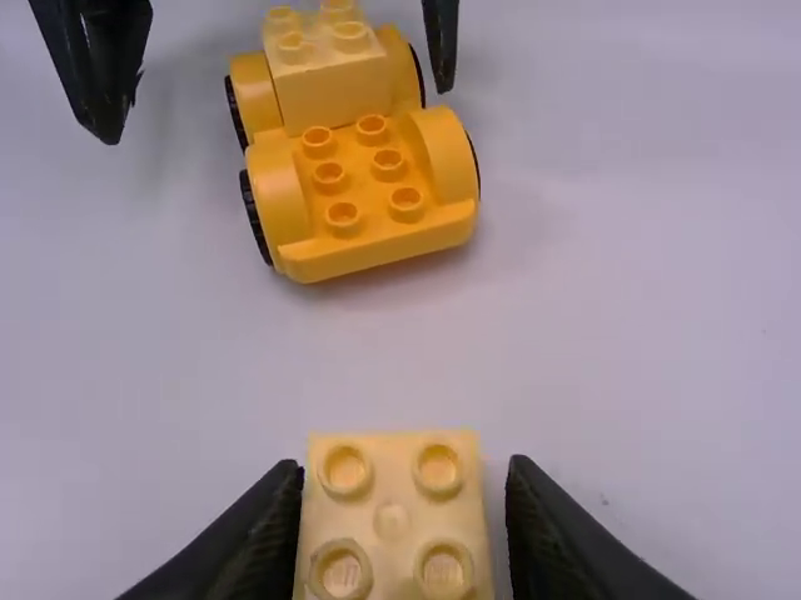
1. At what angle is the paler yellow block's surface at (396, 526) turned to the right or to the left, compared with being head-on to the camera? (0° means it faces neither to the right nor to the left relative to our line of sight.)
2° left
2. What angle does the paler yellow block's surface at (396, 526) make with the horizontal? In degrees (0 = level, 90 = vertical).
1°
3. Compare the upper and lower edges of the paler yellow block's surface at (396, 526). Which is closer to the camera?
Lower
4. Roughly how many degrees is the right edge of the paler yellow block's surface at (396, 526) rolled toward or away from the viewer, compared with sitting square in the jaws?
0°
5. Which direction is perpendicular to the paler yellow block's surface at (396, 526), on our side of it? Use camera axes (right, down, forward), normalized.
(-0.03, -0.58, -0.82)
